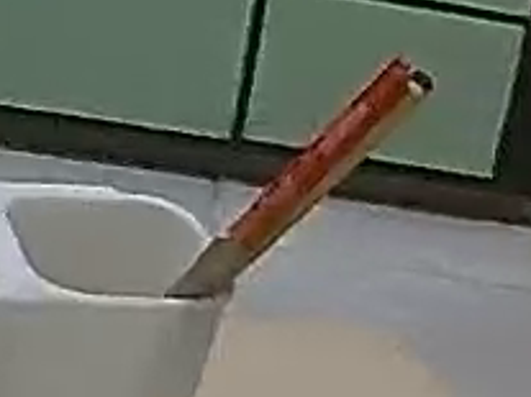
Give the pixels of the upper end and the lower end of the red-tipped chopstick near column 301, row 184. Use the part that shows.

column 416, row 63 and column 183, row 302

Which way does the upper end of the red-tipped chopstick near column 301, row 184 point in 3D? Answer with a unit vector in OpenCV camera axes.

(0.67, -0.65, -0.36)

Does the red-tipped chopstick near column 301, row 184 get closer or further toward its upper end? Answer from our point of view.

closer

